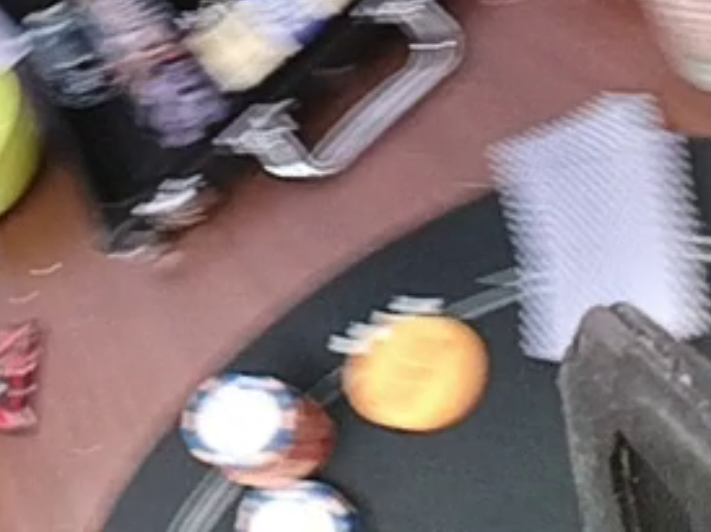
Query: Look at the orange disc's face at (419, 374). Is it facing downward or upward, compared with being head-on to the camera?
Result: up
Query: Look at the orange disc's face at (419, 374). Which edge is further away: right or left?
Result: left
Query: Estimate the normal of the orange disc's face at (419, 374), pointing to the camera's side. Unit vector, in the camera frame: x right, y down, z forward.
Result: (-0.43, -0.34, -0.84)
